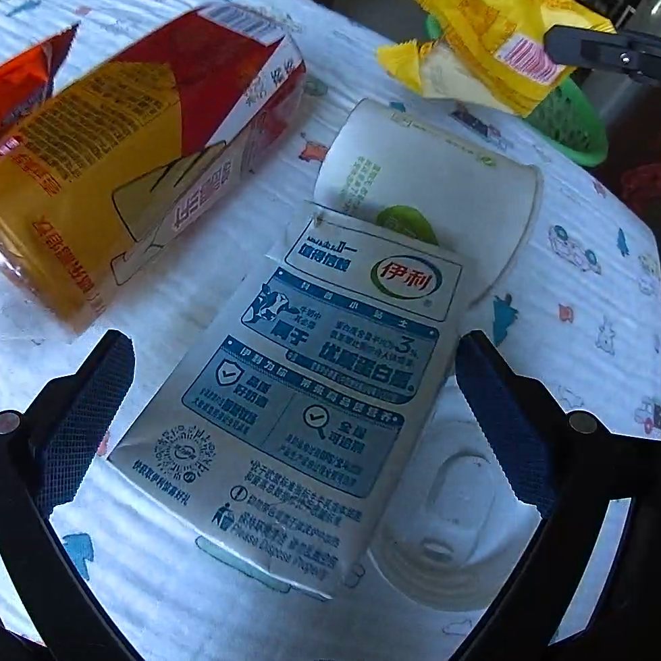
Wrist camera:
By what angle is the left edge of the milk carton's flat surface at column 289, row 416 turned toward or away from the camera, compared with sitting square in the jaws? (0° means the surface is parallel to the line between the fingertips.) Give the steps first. Normal (right, down, forward): (0.05, -0.53, -0.85)
Line between the fingertips: (1.00, -0.01, 0.10)
Result: Away by 2°.
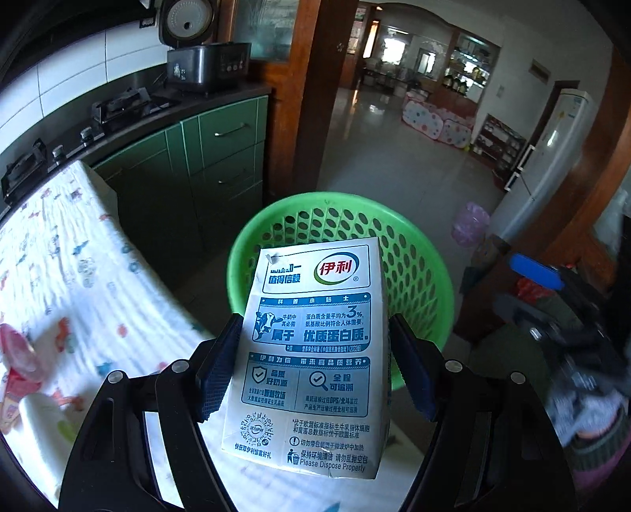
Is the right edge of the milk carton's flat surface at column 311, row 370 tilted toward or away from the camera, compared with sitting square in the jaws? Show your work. Normal (right, down, forward): (-0.24, -0.65, -0.73)
Line between the fingertips: (1.00, 0.01, 0.00)
Result: Toward.
